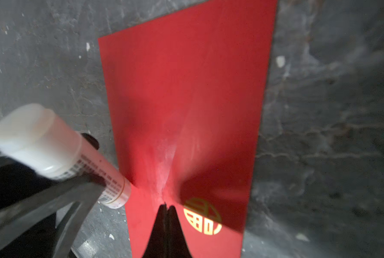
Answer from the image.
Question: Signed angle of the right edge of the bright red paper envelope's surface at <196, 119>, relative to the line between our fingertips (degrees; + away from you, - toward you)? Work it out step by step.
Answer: Normal (right, down, forward): [-0.41, 0.27, -0.87]
Line between the fingertips: [0.99, 0.00, 0.17]
Result: -34

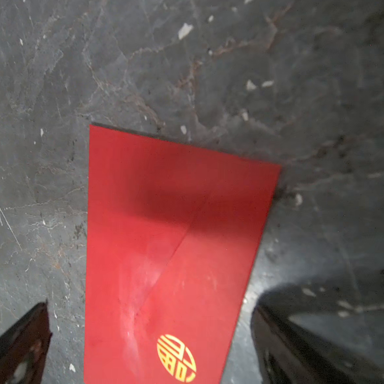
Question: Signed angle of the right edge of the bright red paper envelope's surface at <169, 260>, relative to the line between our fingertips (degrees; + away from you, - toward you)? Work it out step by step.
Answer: Normal (right, down, forward): [-0.45, 0.18, -0.87]
Line between the fingertips: [0.98, 0.00, 0.19]
Result: -38

